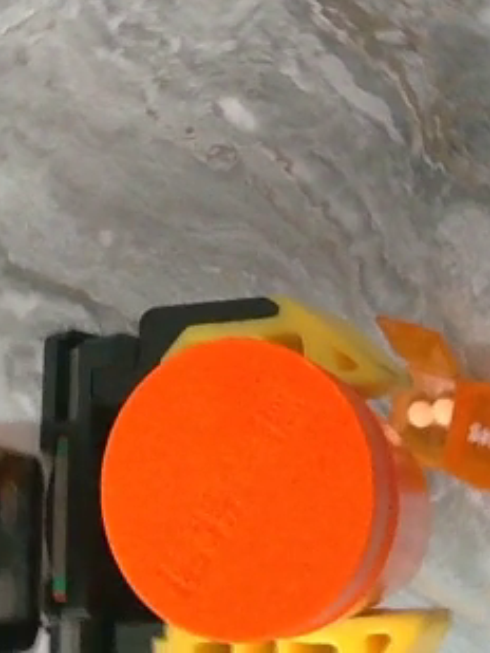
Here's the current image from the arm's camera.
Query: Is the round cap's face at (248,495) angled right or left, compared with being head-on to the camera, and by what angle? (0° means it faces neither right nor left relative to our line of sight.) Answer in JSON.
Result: {"direction": "left", "degrees": 13}
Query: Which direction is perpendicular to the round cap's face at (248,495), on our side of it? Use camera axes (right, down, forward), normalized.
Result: [-0.23, -0.21, -0.95]
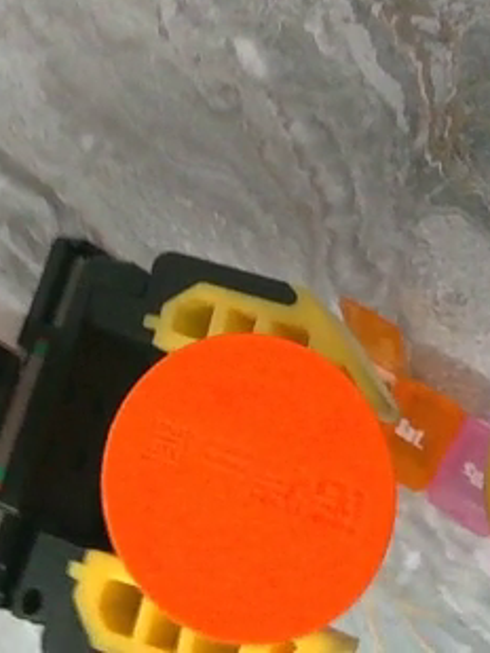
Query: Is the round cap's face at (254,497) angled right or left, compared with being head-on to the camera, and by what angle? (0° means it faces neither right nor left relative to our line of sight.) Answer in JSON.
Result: {"direction": "left", "degrees": 1}
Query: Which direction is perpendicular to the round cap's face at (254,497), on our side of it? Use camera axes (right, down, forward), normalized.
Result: [-0.03, -0.18, -0.98]
